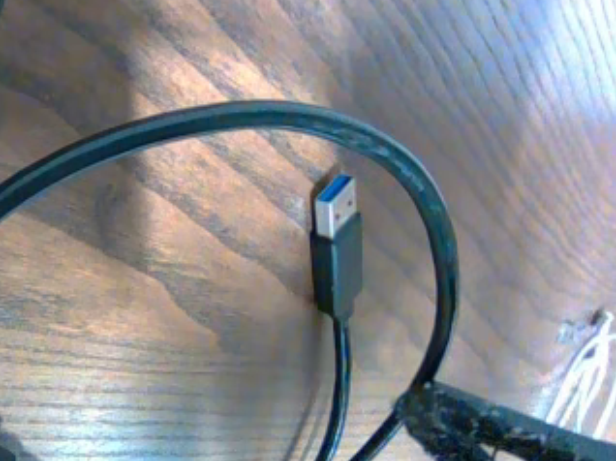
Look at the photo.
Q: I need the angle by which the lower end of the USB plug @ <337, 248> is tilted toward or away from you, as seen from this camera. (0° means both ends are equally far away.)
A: away from me by 36°
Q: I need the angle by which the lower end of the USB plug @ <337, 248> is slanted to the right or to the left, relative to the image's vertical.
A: to the right by 1°
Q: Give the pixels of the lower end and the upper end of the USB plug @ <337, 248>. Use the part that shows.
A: <337, 320> and <336, 175>
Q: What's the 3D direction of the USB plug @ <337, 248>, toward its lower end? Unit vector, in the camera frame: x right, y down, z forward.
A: (0.04, 0.82, 0.56)
